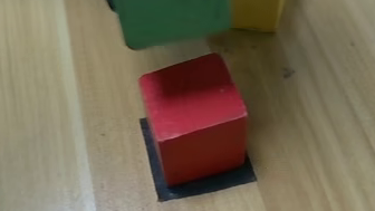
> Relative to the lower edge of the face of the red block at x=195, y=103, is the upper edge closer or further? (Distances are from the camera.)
Further
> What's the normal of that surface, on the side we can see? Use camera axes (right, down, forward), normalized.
(-0.05, -0.63, -0.77)
